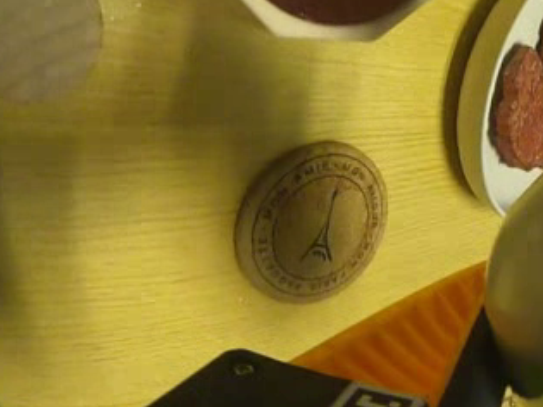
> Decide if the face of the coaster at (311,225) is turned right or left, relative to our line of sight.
right
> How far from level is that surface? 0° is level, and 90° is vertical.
2°
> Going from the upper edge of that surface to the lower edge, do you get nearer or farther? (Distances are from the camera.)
farther
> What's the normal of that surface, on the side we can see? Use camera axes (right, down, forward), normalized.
[0.56, 0.32, -0.76]
